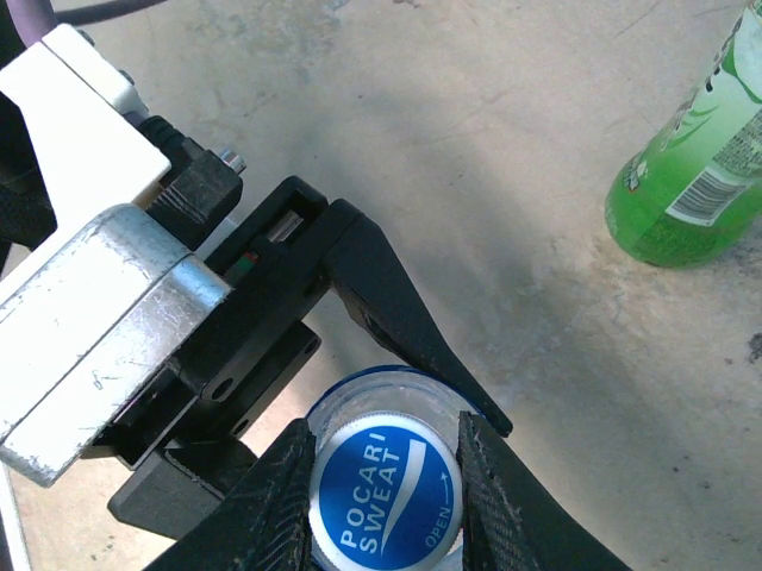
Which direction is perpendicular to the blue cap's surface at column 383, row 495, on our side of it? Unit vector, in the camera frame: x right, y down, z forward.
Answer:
(0.00, -0.29, -0.96)
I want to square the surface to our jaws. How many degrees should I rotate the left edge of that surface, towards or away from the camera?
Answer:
turn it away from the camera by 1 degree
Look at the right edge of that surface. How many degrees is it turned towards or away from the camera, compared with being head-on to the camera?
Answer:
0 degrees
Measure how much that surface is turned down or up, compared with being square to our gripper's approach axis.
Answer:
up by 45 degrees
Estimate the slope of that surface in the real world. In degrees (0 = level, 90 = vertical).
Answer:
7 degrees
